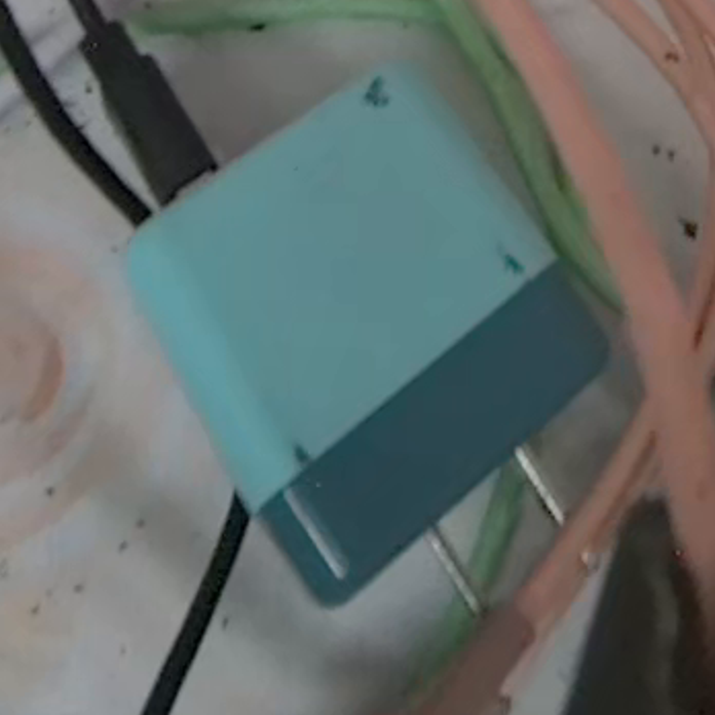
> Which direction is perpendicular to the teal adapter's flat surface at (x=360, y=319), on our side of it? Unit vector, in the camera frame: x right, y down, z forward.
(0.03, -0.14, -0.99)
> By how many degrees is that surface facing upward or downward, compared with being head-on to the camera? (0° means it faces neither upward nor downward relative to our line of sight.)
9 deg up
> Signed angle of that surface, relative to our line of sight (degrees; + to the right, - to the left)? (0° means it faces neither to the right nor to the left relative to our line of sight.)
2
